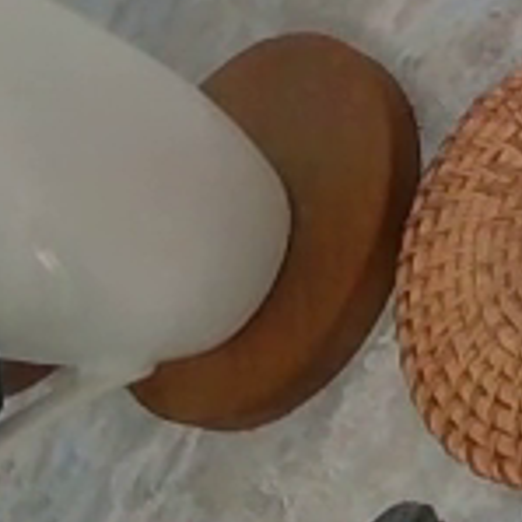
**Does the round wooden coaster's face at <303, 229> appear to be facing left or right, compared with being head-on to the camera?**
left

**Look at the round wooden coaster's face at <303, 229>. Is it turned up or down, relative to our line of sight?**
up

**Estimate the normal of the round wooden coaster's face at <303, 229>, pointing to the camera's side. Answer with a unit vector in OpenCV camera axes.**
(-0.74, -0.29, -0.60)

